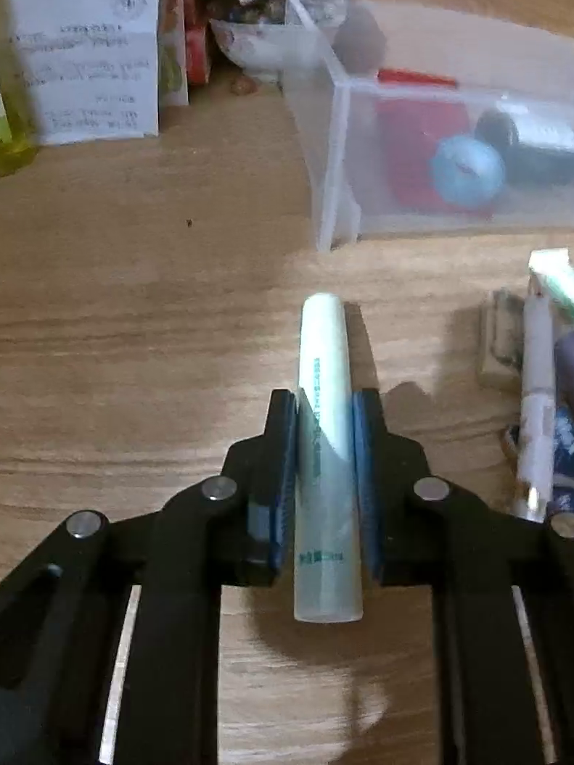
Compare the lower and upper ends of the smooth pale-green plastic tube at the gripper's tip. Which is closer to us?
Lower.
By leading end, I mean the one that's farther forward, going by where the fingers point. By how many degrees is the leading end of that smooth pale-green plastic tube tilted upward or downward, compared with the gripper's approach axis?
25° up.
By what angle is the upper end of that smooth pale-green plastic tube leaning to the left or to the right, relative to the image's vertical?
3° left.
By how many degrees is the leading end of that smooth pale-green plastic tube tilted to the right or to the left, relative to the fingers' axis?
2° left.
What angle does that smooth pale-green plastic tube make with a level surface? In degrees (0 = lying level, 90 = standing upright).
8°.
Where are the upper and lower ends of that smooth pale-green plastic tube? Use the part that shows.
column 318, row 293 and column 333, row 623
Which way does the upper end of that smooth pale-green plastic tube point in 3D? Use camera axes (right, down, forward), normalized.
(0.02, -0.79, 0.61)
